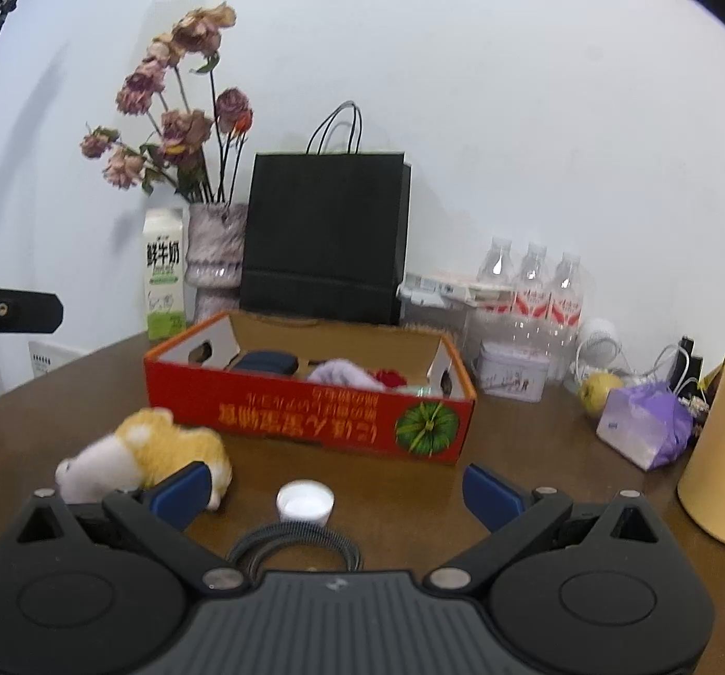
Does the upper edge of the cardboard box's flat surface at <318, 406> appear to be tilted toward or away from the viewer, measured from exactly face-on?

toward

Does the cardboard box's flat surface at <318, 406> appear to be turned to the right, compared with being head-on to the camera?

no

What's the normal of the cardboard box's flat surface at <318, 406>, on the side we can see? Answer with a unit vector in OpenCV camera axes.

x=-0.08, y=0.31, z=-0.95

